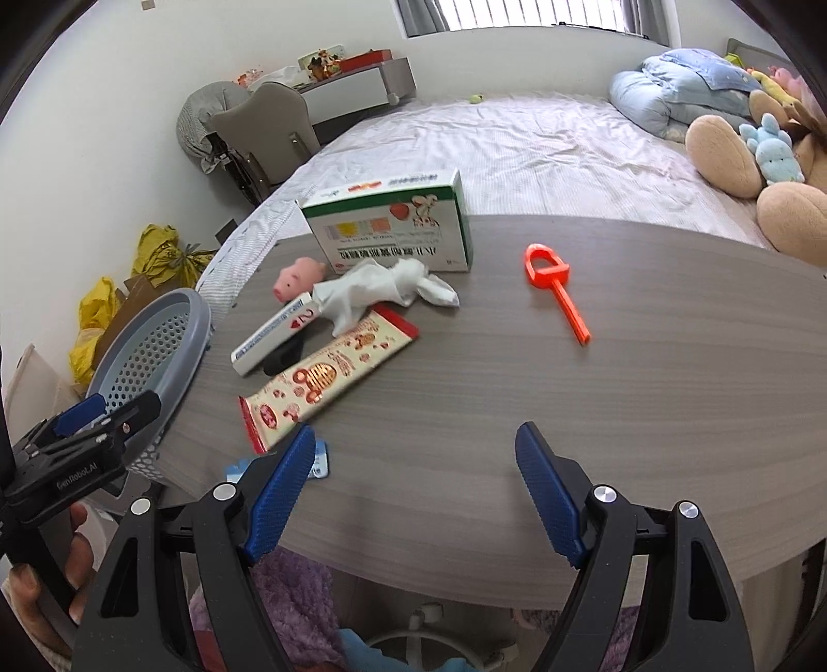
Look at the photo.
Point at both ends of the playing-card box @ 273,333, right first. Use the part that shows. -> 316,301 and 232,367
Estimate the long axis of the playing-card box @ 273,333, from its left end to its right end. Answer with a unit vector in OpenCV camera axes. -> (0.83, -0.56, 0.01)
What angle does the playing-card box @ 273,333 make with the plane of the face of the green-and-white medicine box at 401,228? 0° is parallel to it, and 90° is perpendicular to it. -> 41°
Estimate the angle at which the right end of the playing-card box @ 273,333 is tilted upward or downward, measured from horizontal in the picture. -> up by 38°
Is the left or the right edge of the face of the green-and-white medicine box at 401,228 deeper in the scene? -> left
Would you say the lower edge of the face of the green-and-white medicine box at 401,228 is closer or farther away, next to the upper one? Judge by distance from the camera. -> farther away
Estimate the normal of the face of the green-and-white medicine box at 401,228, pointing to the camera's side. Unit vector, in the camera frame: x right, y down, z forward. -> (-0.25, 0.78, -0.57)
